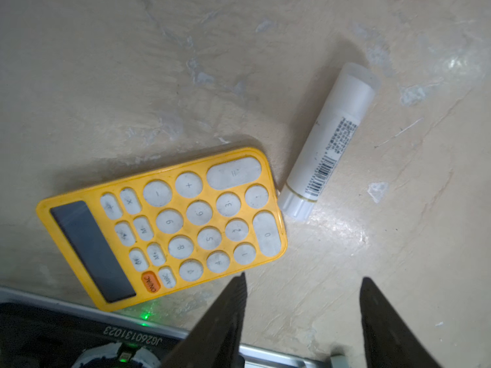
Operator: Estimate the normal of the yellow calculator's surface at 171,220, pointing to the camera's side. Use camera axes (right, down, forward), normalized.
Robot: x=-0.07, y=0.37, z=-0.93
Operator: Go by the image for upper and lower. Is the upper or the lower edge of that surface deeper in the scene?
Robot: The lower edge
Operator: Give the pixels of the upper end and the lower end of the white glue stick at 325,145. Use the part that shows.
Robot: 366,68 and 287,216
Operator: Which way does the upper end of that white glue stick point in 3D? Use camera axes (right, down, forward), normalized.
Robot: x=0.40, y=-0.83, z=-0.39
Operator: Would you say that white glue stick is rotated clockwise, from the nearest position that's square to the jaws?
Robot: Yes
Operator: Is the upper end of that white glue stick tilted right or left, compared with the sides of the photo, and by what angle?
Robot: Right by 28 degrees
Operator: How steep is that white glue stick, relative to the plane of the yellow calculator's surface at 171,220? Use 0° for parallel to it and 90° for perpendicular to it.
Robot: 1 degree
